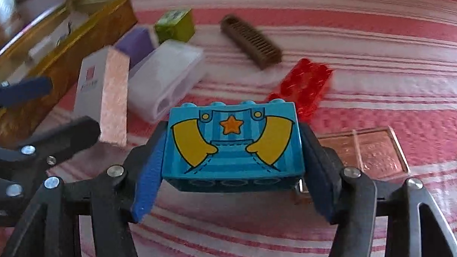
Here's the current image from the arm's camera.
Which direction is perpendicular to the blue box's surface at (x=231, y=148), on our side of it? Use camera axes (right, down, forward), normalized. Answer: [-0.10, -0.42, -0.90]
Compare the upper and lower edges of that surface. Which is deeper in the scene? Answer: the upper edge
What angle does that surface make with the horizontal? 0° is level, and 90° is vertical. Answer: 10 degrees
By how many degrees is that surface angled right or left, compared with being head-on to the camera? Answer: 5 degrees left
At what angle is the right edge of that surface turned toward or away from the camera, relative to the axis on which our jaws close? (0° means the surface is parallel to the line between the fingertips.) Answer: 5 degrees toward the camera
